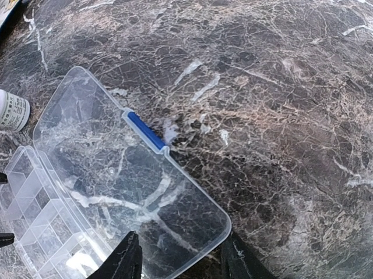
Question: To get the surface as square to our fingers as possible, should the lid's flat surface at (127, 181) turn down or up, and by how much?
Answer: turn it 38° down

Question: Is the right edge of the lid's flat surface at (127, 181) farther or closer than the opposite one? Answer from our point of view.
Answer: closer

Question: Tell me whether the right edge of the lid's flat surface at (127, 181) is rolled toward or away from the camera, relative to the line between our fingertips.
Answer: toward

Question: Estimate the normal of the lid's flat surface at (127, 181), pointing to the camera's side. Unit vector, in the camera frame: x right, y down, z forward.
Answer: (-0.13, -0.21, -0.97)

